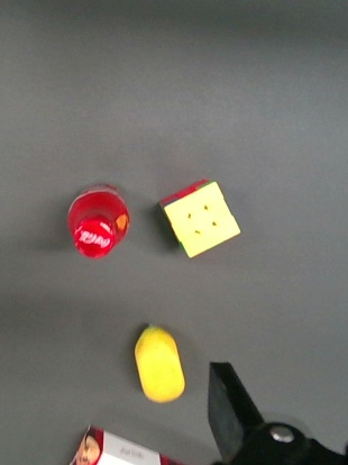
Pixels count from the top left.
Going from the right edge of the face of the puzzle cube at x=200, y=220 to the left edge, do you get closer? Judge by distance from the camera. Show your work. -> Normal (right, down, forward): [0.15, 0.17, -0.98]
Result: Yes
